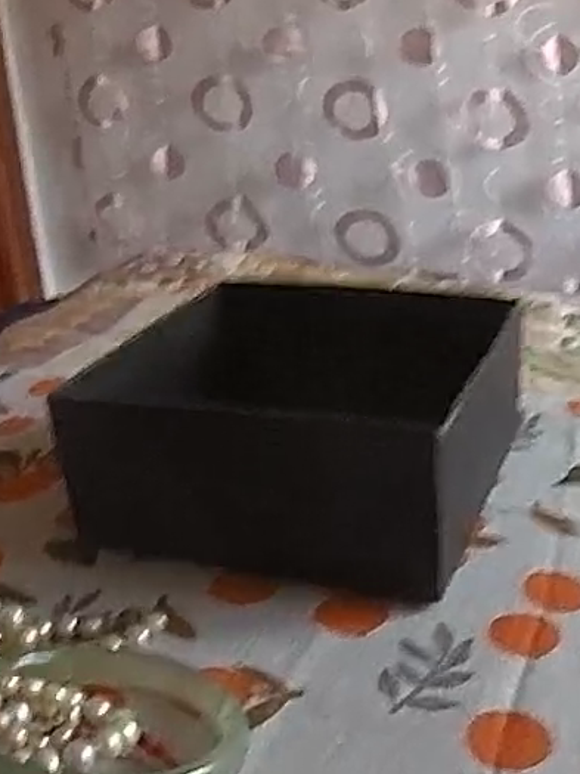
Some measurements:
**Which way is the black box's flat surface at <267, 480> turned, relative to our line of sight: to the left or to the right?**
left

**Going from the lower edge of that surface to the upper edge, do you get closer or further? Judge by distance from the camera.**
closer

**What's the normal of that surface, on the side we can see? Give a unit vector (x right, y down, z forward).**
[-0.39, 0.39, -0.83]

